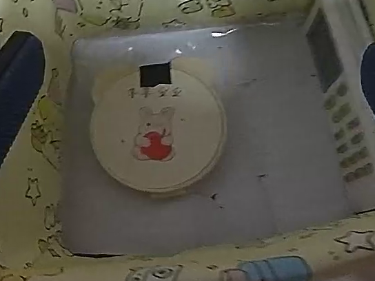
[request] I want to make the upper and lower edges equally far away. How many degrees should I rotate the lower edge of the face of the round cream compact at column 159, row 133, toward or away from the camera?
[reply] turn it away from the camera by 13 deg
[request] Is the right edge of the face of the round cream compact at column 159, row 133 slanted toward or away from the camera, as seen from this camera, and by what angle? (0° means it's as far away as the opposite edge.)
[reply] toward the camera by 9 deg
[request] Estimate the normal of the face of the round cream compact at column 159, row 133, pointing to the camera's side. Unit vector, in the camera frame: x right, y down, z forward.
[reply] x=-0.09, y=-0.20, z=-0.98
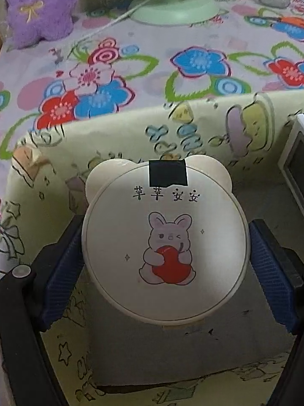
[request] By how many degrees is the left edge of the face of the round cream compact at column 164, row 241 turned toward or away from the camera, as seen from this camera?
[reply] toward the camera by 8 deg
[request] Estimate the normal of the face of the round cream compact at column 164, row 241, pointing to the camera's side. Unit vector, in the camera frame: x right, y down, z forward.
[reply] x=0.10, y=-0.32, z=-0.94
